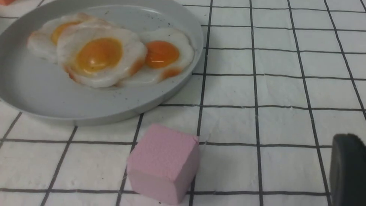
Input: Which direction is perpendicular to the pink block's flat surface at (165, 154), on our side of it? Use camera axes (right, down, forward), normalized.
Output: (-0.10, -0.65, -0.76)
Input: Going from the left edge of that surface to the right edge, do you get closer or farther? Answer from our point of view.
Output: Closer
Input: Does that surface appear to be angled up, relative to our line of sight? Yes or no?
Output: Yes
